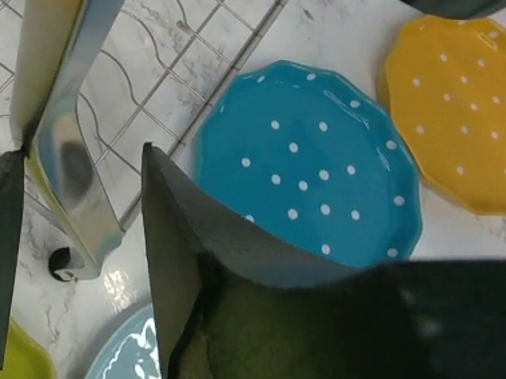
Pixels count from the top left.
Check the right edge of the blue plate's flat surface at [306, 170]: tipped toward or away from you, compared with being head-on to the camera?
away from me

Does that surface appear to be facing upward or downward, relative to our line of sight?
upward

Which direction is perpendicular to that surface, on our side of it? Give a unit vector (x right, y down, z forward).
(0.46, -0.15, -0.87)

